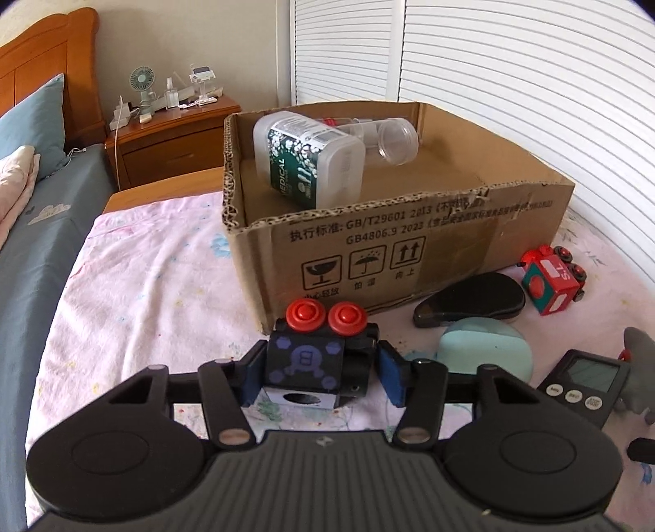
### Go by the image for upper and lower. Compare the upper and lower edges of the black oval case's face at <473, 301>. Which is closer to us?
lower

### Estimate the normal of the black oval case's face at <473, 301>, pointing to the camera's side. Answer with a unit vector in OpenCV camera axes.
x=-0.01, y=-0.73, z=-0.68

